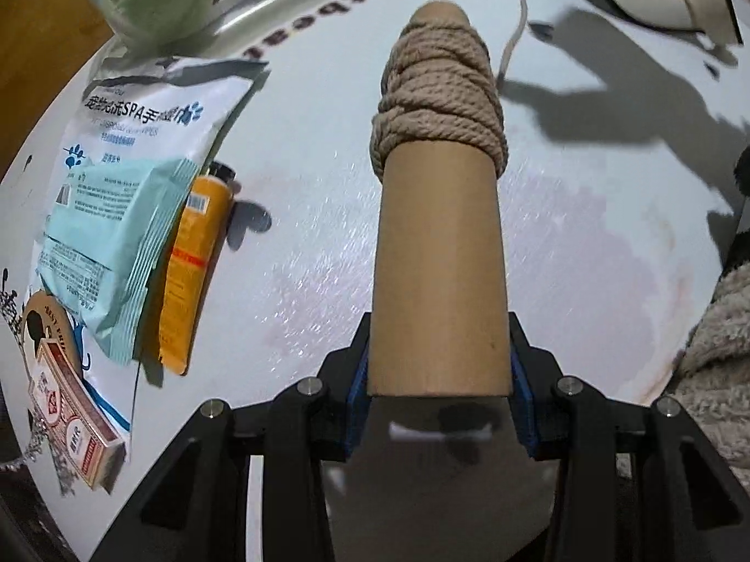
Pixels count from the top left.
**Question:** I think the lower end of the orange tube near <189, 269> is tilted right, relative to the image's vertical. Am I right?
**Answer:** Nope.

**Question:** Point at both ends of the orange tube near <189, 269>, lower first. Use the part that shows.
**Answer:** <168, 372> and <224, 170>

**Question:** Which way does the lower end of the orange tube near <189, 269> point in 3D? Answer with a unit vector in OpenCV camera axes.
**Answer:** [-0.28, 0.96, -0.04]

